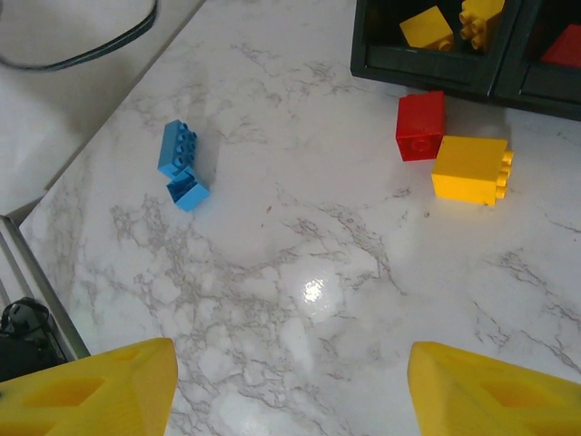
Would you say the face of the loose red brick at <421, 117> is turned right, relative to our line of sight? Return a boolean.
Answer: false
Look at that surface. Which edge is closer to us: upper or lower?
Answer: the lower edge
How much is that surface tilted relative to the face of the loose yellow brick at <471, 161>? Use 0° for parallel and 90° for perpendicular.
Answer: 2°
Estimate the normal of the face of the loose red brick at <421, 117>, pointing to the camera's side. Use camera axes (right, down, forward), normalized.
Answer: x=-0.44, y=-0.42, z=-0.79
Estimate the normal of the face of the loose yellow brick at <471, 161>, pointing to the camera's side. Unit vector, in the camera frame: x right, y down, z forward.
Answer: x=-0.42, y=-0.43, z=-0.80
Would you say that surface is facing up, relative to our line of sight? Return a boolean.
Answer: true
